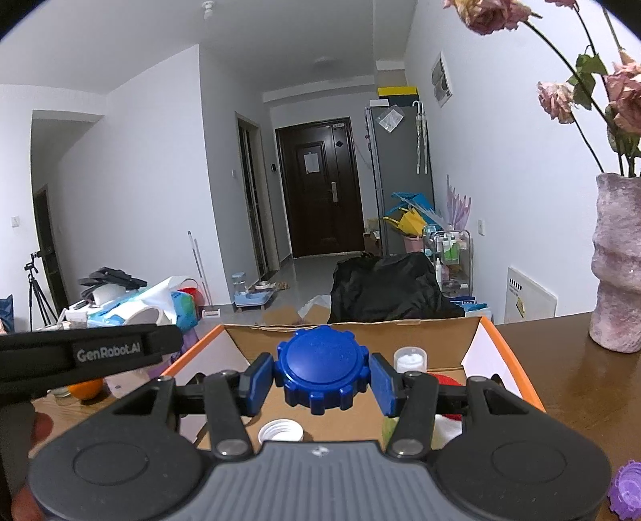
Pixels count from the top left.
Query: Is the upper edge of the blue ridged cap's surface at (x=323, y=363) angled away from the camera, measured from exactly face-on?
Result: Yes.
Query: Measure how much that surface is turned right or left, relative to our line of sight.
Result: Right by 2 deg.
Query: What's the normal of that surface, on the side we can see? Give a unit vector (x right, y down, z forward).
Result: (0.02, -0.85, -0.53)
